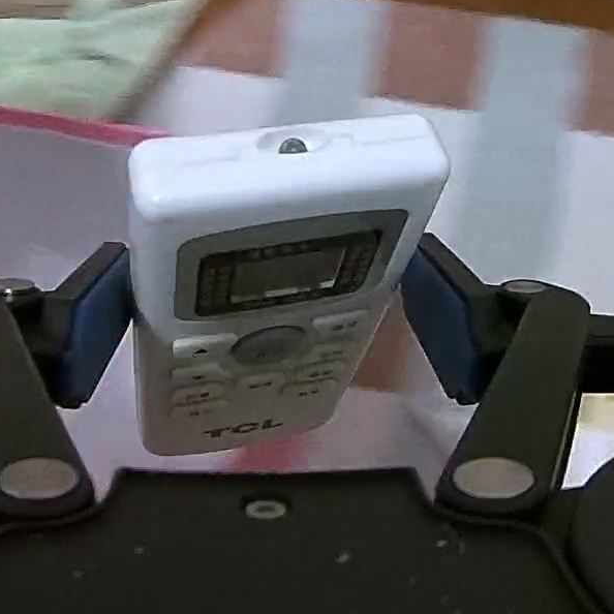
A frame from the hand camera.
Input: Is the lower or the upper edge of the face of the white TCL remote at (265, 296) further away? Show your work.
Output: Normal (right, down, forward): x=0.22, y=0.82, z=-0.53
Result: Lower.
